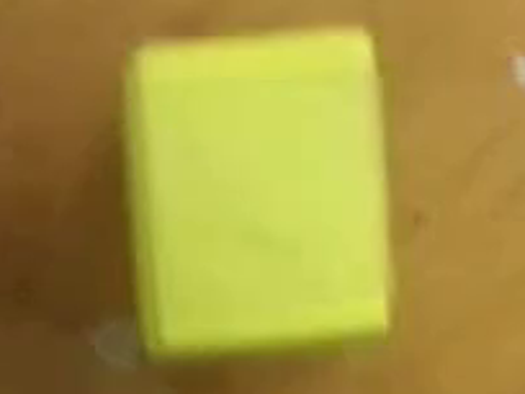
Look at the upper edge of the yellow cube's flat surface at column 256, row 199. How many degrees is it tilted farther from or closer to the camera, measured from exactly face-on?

Farther by 2 deg

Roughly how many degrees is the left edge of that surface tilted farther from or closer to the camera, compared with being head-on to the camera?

Closer by 7 deg

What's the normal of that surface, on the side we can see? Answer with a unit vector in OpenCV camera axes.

(0.13, -0.04, -0.99)

